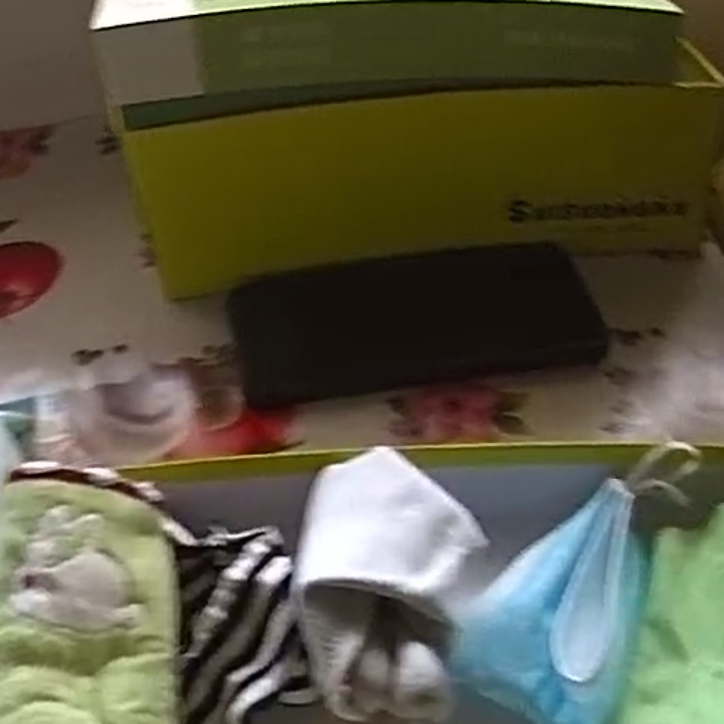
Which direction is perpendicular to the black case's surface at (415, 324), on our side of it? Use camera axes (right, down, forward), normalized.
[-0.06, -0.70, -0.71]
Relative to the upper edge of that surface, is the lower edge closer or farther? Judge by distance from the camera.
closer
